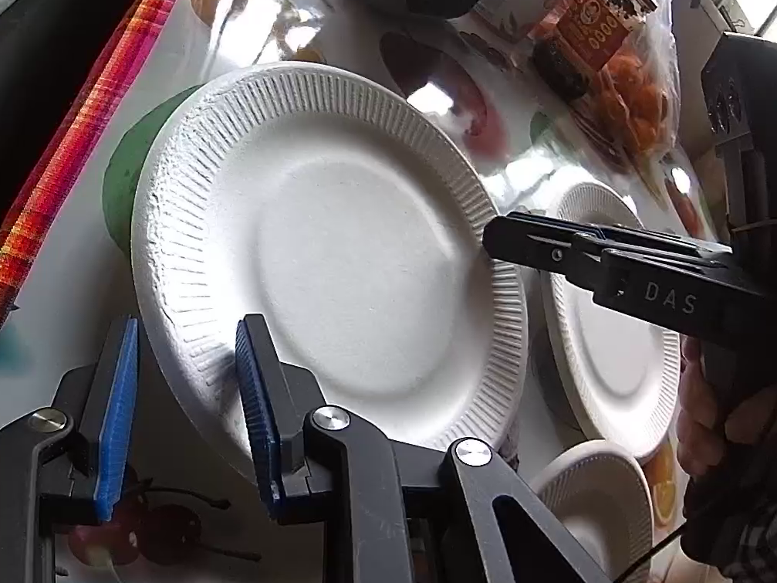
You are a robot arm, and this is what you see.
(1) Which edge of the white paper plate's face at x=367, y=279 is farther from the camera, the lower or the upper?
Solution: Upper
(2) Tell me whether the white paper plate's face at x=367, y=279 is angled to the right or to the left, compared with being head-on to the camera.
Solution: Right
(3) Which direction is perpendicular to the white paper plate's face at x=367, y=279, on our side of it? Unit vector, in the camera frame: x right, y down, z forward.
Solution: (0.61, -0.34, -0.72)
